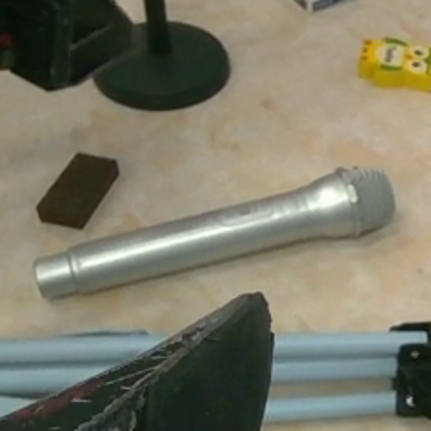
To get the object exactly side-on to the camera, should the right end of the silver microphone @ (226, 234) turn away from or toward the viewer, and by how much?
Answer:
turn it 3 degrees toward the viewer
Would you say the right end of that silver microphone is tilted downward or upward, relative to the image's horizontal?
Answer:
up
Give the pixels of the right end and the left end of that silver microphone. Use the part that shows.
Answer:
(392, 191) and (37, 283)
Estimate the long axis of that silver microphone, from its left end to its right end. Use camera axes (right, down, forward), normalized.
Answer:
[0.97, -0.25, 0.05]
